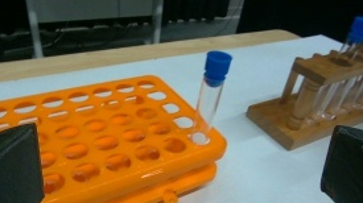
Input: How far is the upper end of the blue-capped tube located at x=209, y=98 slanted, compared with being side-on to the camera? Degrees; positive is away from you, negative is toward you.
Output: -33
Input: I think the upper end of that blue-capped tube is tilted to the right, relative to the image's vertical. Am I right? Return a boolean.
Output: true
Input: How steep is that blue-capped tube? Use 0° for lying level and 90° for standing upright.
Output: 88°
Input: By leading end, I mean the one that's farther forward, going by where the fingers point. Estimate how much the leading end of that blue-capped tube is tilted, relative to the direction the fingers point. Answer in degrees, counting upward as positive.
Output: -68
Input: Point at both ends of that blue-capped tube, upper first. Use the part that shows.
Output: x=221, y=51 and x=197, y=143
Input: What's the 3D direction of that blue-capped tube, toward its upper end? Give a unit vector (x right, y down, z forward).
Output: [0.16, -0.82, -0.55]
